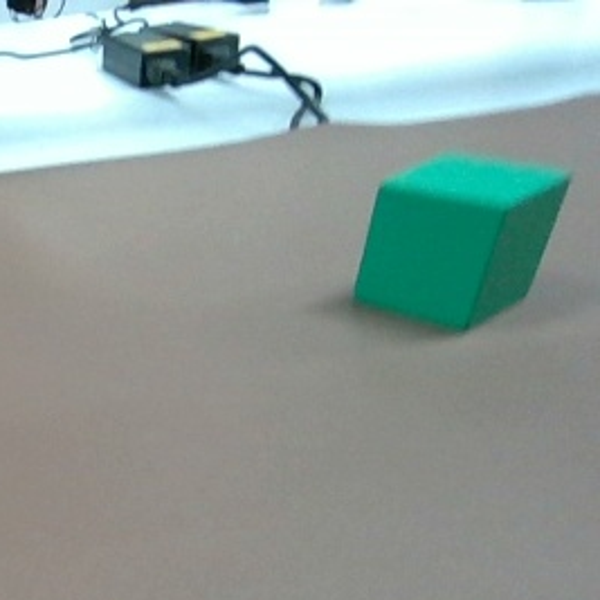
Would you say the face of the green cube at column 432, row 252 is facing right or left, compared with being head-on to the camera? left
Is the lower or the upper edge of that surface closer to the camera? upper
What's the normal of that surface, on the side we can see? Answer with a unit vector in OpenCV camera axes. [-0.53, 0.26, -0.81]
